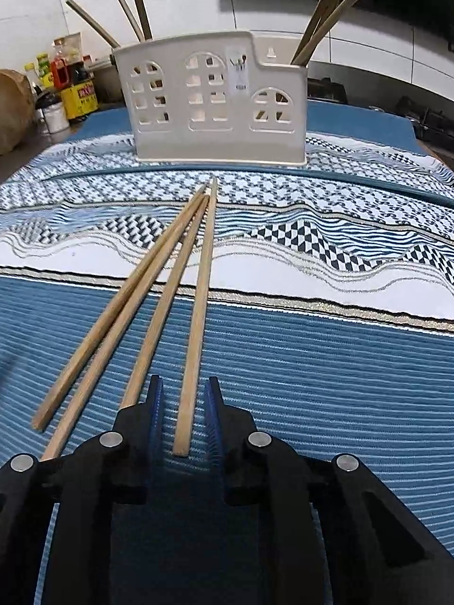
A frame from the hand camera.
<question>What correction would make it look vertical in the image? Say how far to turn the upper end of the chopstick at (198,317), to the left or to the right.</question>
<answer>Turn it left by 7°</answer>
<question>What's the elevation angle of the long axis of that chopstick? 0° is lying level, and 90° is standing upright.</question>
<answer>1°</answer>
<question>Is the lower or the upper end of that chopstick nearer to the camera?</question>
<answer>Lower</answer>
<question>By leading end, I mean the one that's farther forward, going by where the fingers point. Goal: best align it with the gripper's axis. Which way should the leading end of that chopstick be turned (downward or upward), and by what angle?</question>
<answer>Turn it down by 38°</answer>
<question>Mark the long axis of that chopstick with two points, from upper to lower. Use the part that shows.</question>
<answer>(215,177) and (179,456)</answer>
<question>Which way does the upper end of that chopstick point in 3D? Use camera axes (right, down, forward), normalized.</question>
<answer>(0.04, -0.77, 0.64)</answer>
